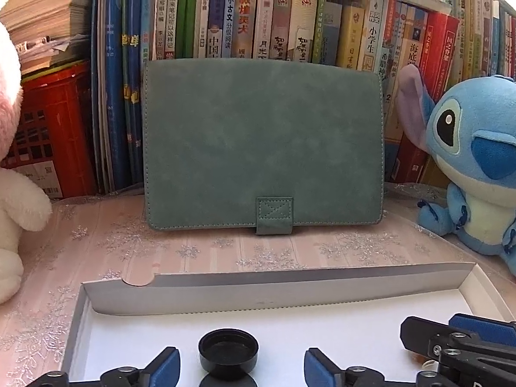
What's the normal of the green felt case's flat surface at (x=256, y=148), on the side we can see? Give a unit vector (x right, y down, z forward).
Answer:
(0.18, 0.05, -0.98)
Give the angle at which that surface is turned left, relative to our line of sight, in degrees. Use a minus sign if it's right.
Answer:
-10
